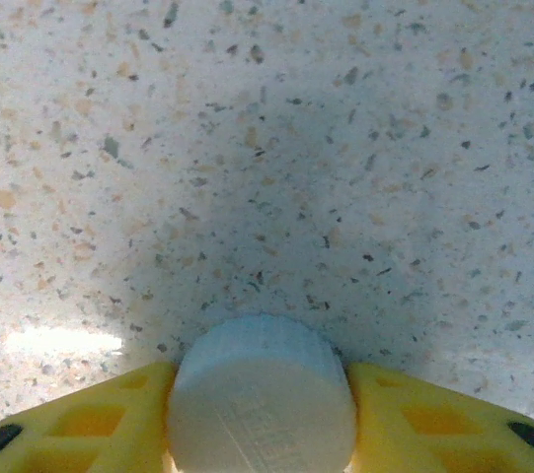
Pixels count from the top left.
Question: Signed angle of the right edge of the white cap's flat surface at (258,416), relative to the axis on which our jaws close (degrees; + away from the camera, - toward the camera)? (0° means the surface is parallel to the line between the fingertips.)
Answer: -1

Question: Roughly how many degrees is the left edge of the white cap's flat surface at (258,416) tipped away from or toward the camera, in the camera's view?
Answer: away from the camera by 2°

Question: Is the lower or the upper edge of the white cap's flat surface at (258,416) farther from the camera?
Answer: the lower edge

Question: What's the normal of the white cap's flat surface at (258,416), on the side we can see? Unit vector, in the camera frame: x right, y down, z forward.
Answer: x=0.00, y=0.21, z=-0.98

